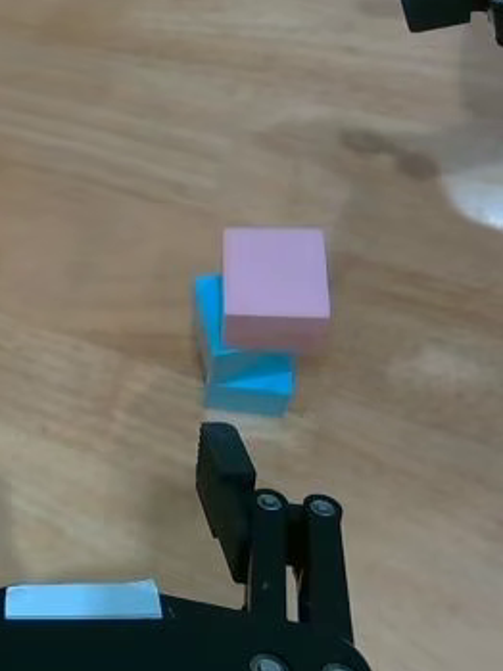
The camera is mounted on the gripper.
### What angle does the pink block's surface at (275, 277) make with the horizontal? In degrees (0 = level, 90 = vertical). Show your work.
Normal (right, down, forward): [0.14, -0.33, -0.94]
Up: [0.08, -0.36, -0.93]
Result: 4°.

